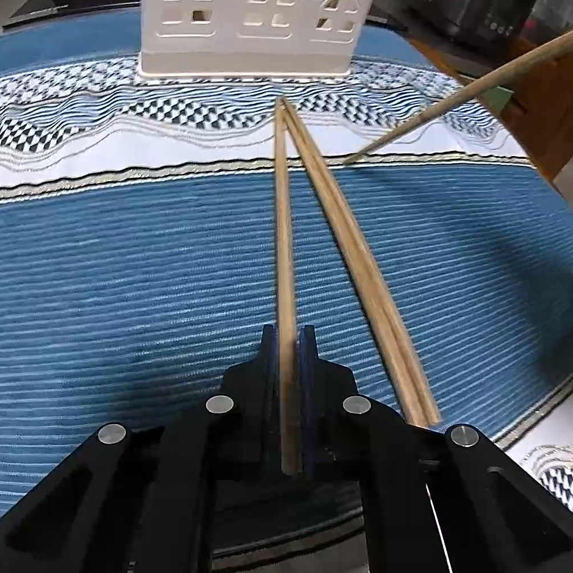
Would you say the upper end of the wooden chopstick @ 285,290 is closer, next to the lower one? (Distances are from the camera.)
No
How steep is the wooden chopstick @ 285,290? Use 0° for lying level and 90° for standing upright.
5°
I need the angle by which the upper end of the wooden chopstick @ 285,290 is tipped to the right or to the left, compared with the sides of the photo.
Left by 2°
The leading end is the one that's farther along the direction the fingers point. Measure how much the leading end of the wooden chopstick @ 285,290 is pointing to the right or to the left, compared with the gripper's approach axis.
Left by 2°
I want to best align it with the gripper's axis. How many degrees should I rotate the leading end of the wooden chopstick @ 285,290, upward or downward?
Turn it down by 35°
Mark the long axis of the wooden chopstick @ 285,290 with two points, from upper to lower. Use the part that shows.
279,105 and 292,474
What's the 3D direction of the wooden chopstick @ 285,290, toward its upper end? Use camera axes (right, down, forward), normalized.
(-0.03, -0.84, 0.54)
